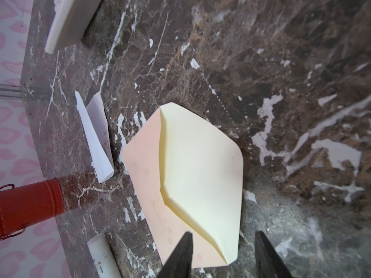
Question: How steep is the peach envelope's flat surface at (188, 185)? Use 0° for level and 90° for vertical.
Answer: 2°

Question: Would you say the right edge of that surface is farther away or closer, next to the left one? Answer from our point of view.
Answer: Closer

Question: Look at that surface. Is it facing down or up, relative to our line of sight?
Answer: Down

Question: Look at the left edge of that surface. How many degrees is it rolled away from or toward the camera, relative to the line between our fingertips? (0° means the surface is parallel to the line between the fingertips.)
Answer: Away by 30°

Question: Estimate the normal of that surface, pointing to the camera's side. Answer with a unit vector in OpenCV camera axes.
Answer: [-0.68, 0.09, -0.73]

